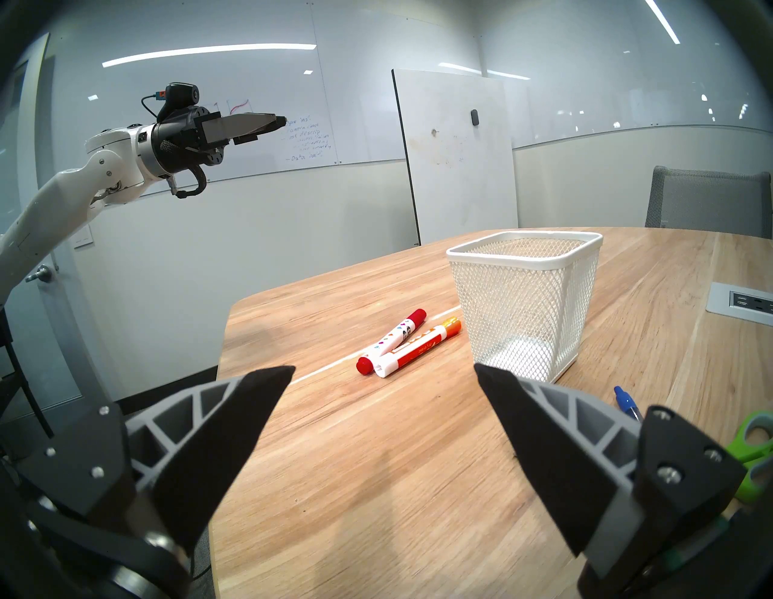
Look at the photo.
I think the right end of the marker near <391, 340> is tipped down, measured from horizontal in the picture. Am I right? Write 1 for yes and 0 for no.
0
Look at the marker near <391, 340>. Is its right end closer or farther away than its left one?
Farther away.
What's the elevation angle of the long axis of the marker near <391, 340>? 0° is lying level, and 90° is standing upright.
2°.
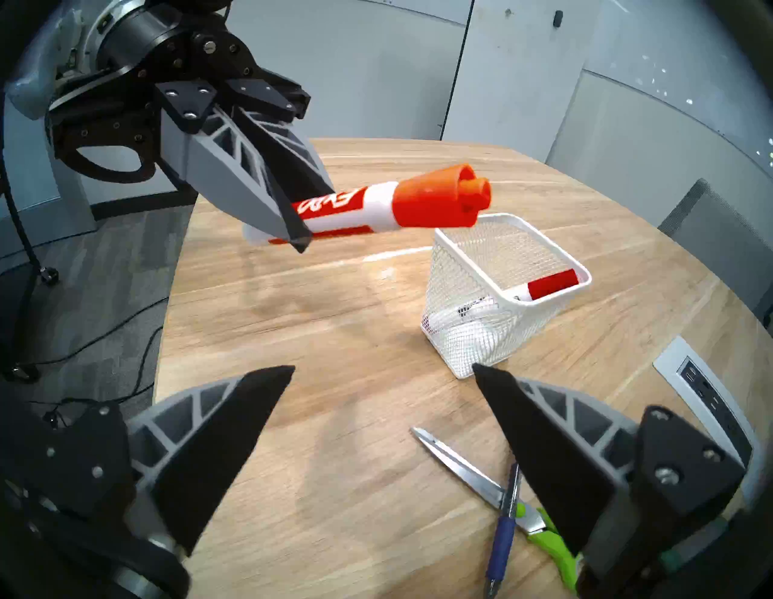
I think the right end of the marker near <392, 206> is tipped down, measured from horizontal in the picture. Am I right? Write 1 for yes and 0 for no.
0
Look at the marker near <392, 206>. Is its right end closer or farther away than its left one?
Closer.
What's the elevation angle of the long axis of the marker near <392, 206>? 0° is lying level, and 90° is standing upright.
29°.
